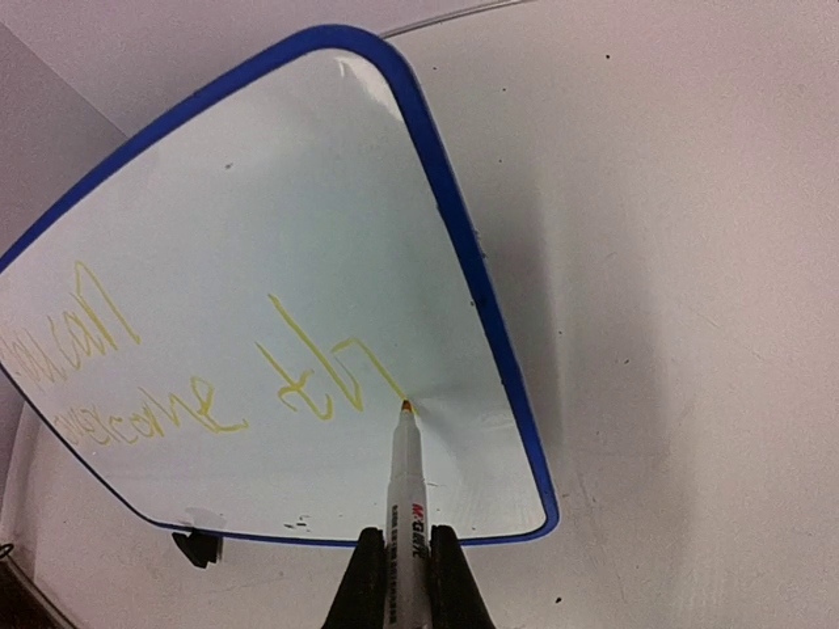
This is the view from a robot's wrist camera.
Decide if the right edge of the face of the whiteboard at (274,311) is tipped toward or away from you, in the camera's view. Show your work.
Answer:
Normal (right, down, forward): [-0.15, 0.57, -0.81]
Result: toward me
